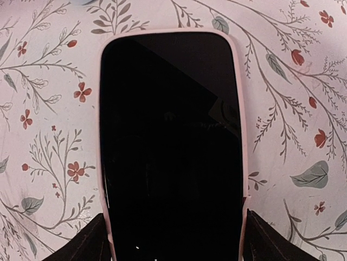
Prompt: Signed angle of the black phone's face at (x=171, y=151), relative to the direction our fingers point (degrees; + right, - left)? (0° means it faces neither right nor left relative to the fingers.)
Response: 0

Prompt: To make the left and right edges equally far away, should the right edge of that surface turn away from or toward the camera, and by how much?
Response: Turn it 1 degree away from the camera

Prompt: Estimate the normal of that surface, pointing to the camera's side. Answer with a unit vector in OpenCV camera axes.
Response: x=-0.01, y=-0.06, z=-1.00

